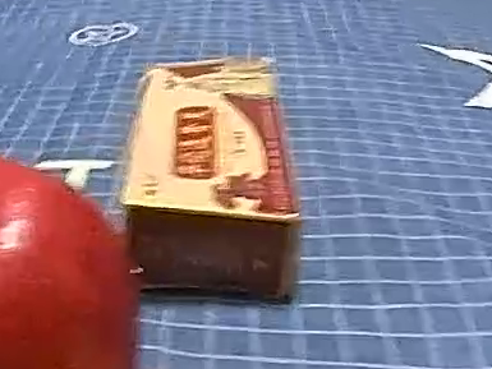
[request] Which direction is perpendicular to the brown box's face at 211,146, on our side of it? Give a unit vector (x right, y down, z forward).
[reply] [-0.01, -0.88, -0.48]
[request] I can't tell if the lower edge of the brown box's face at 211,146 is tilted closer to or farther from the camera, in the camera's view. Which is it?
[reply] closer to the camera
